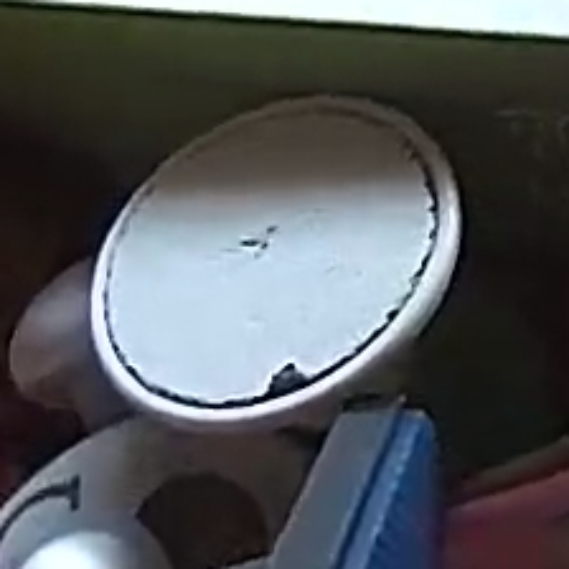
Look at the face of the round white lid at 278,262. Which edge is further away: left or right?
The left edge
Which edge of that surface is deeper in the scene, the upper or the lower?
The upper edge
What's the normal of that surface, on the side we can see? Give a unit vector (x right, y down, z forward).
[-0.36, -0.52, -0.78]
